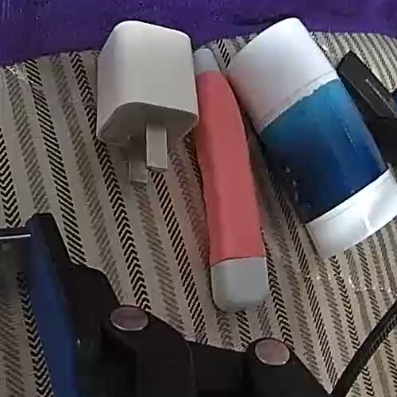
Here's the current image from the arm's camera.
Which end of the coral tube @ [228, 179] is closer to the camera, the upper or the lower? Lower.
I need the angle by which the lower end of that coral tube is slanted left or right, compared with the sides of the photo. Right by 8°.
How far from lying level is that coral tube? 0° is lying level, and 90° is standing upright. 1°.
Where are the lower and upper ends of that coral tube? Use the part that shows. [241, 311] and [202, 48]
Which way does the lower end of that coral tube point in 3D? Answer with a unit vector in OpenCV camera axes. [0.13, 0.94, -0.31]
